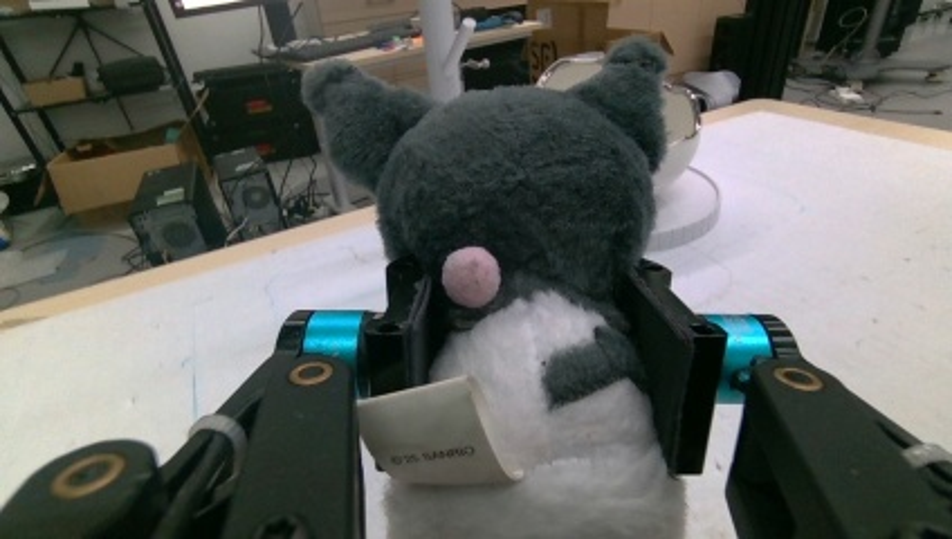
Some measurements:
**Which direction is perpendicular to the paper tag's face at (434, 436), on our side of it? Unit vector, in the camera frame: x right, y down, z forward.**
x=-0.20, y=0.37, z=-0.91

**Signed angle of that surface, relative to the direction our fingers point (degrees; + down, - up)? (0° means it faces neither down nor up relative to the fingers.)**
4

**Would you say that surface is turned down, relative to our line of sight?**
yes

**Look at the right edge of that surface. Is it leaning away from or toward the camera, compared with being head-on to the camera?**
toward

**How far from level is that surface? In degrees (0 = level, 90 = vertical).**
79 deg

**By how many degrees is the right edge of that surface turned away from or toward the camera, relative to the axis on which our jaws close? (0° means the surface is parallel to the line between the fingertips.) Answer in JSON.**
{"direction": "toward", "degrees": 12}

